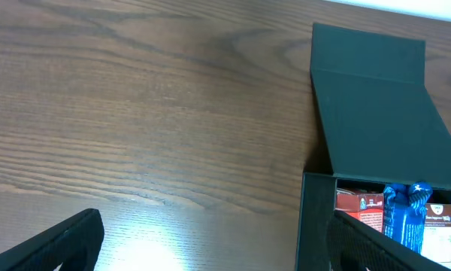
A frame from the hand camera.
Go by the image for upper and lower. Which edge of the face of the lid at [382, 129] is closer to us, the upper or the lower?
Lower.
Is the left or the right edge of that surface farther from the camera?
Right.
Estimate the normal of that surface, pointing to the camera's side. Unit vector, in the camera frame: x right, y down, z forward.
x=0.19, y=-0.51, z=-0.84
